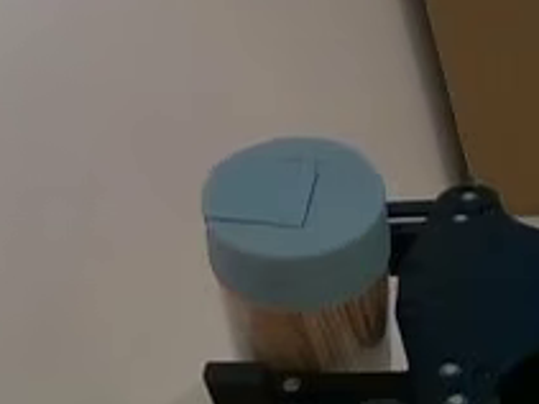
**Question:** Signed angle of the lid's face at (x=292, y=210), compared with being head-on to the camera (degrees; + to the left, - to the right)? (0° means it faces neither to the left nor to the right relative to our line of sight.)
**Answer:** 2

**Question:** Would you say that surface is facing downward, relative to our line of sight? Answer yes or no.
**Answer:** no

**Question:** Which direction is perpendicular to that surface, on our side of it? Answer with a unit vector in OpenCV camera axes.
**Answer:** x=-0.04, y=-0.71, z=-0.70

